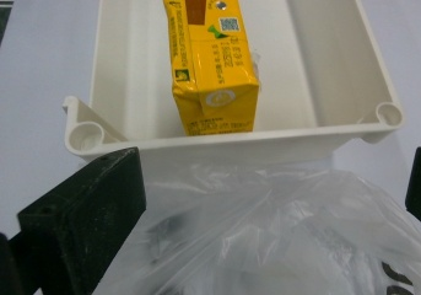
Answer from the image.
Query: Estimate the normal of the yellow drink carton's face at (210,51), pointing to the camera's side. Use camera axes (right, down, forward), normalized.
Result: x=-0.09, y=-0.37, z=-0.93
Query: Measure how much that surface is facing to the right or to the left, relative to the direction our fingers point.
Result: 6° right
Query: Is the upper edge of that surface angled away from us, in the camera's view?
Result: Yes
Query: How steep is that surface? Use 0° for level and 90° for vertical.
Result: 2°
